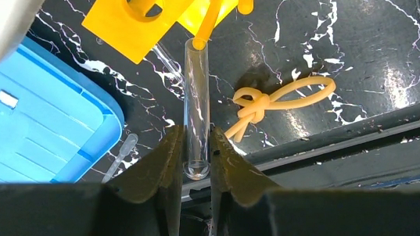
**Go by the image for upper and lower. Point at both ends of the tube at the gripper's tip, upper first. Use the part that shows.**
(196, 39) and (197, 180)

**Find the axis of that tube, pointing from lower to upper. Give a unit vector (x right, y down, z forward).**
x=-0.03, y=-0.86, z=0.51

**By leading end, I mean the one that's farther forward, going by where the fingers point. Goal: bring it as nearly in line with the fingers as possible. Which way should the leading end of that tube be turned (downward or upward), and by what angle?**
Turn it down by 5°.

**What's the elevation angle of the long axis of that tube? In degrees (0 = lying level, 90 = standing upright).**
71°.

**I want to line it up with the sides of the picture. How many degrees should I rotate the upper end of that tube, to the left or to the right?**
0°.

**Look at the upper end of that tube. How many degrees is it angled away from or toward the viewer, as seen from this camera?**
Away by 34°.

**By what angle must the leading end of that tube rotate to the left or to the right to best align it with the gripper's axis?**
Turn it right by 1°.

